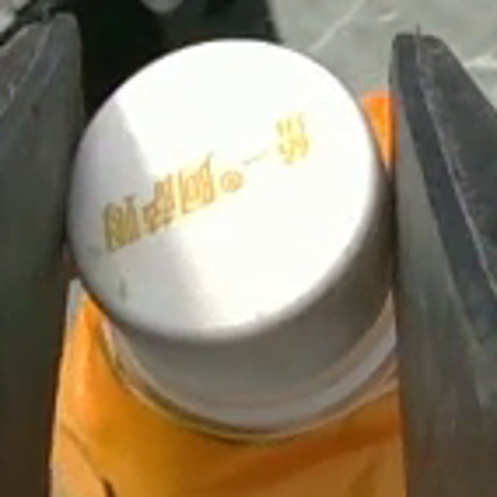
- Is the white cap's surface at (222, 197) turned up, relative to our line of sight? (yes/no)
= Yes.
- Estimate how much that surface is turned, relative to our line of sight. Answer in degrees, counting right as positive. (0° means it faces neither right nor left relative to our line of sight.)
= -9
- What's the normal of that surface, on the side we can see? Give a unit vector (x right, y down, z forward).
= [-0.13, -0.29, -0.95]
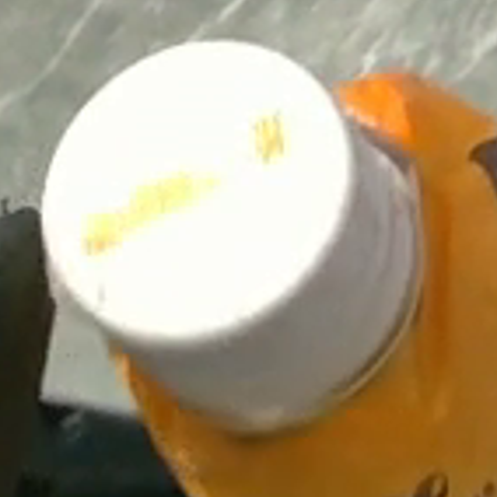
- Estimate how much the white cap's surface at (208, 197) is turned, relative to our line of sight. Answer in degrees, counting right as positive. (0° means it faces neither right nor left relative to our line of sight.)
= -18
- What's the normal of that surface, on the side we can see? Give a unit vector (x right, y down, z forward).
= [-0.28, -0.29, -0.92]
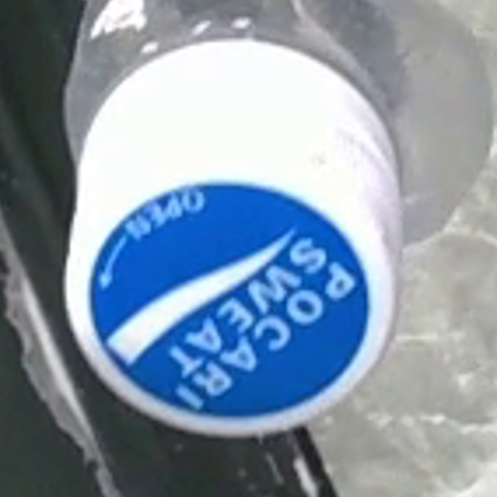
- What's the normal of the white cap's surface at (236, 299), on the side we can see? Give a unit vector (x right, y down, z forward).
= [0.00, 0.44, -0.90]
